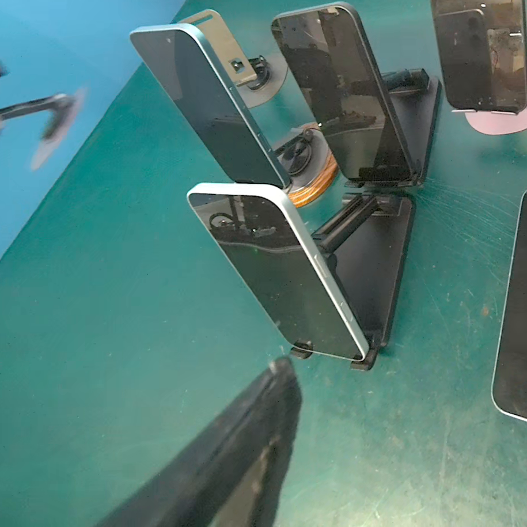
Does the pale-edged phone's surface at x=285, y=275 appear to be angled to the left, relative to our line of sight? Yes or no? yes
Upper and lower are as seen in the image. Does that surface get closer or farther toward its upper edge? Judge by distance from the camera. closer
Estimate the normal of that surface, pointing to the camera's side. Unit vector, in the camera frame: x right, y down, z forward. [-0.55, 0.71, -0.43]
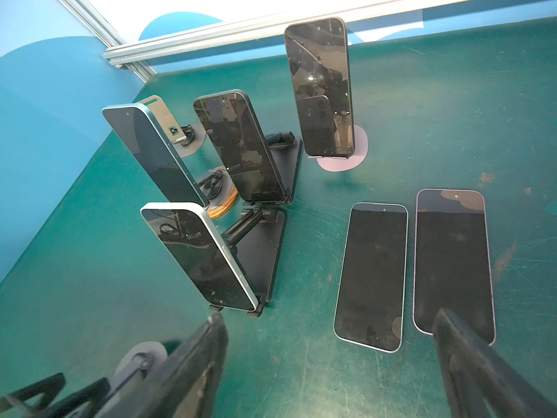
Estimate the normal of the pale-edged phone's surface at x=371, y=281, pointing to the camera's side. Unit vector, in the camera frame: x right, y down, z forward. [-0.46, -0.40, -0.79]
